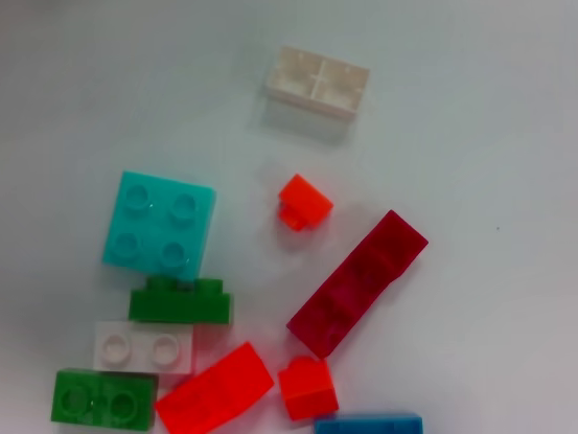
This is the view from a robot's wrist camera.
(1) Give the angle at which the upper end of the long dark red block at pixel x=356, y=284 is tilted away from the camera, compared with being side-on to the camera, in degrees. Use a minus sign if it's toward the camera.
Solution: 4
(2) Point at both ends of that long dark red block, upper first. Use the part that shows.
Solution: x=410, y=225 and x=302, y=343
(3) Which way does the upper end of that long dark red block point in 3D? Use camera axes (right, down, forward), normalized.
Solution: (0.68, -0.73, 0.08)
